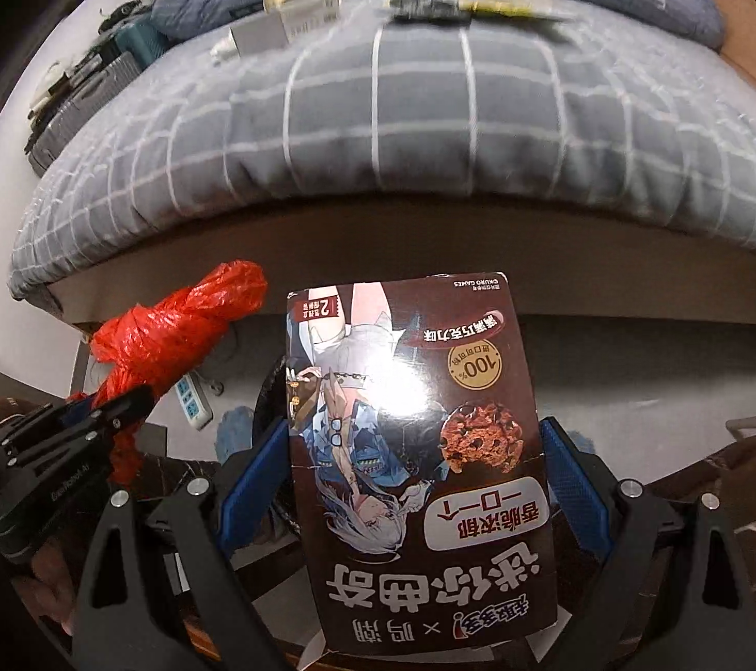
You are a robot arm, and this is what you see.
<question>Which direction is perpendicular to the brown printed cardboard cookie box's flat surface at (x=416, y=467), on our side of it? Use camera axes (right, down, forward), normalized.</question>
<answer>(-0.12, -0.35, -0.93)</answer>
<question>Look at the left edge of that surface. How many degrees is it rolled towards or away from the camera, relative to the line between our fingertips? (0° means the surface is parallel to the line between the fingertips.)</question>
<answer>1° away</answer>
